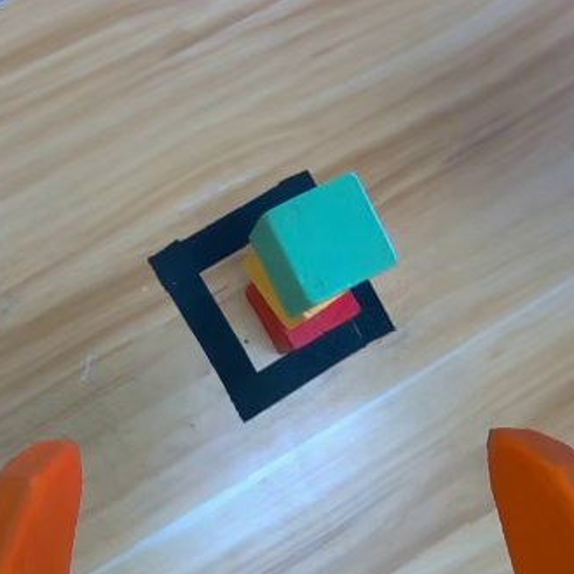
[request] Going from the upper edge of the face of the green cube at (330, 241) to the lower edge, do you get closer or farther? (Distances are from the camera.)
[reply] Closer.
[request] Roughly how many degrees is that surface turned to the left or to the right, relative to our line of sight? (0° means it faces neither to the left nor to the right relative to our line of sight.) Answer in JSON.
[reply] {"direction": "right", "degrees": 15}
